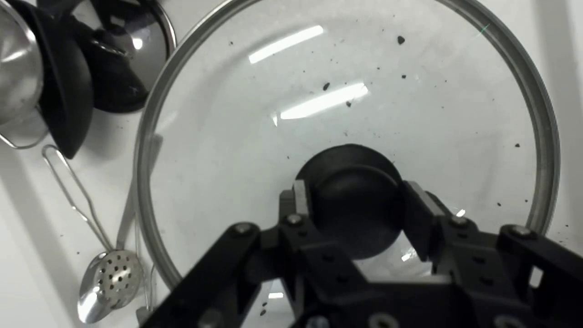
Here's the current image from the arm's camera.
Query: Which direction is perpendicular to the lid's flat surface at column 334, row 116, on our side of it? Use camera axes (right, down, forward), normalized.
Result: [-0.03, 0.19, -0.98]
